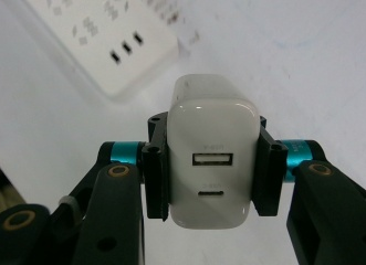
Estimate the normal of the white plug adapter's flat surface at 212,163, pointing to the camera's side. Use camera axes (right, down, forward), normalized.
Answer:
[0.00, 0.30, -0.95]
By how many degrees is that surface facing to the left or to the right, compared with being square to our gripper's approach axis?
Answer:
0 degrees
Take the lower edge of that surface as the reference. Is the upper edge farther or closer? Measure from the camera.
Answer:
closer
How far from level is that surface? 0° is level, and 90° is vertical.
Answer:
25 degrees
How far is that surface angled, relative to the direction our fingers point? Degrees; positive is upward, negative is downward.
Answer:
-1
